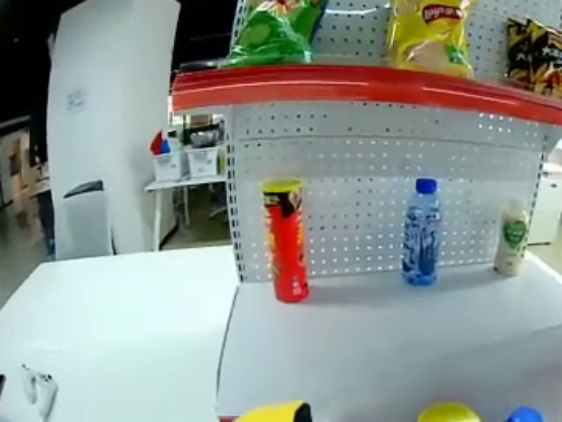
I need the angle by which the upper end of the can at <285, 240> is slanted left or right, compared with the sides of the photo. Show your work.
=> Ends: upper <281, 178>; lower <292, 302>
Result: 5 deg left.
